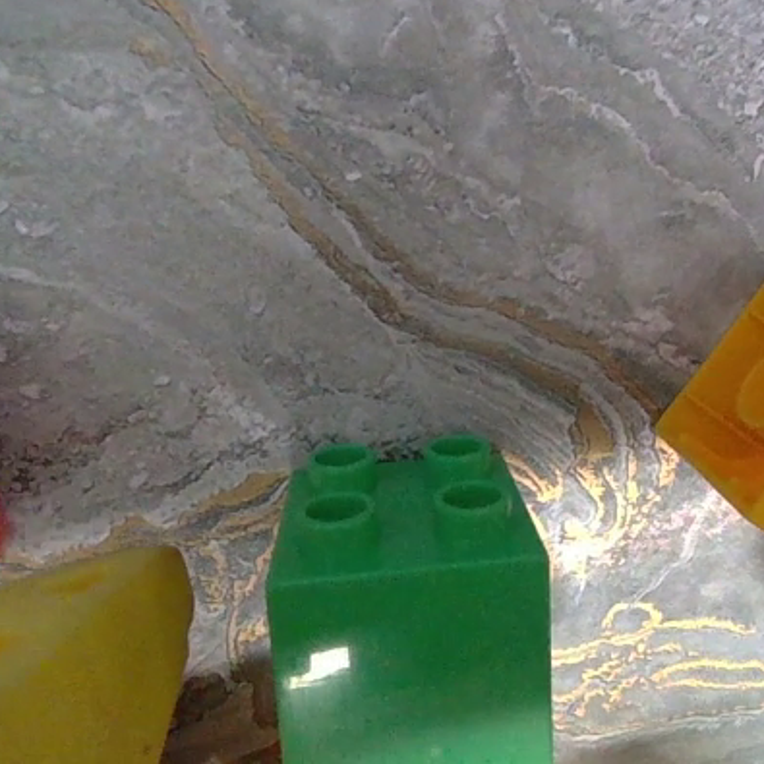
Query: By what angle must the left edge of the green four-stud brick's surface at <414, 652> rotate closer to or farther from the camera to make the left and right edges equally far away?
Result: Turn it 4 deg farther from the camera.
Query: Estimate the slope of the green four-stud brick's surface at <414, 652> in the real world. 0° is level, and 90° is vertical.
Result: 2 deg.
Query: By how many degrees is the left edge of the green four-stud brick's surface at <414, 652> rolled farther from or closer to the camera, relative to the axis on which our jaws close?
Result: 9 deg closer to the camera.
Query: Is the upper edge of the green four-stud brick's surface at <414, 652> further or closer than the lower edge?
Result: Closer.
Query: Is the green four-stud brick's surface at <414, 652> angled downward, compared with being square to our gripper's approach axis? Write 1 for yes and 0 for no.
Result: 0
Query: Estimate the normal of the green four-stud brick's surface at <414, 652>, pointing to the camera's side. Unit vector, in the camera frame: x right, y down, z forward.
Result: x=0.01, y=0.25, z=-0.97
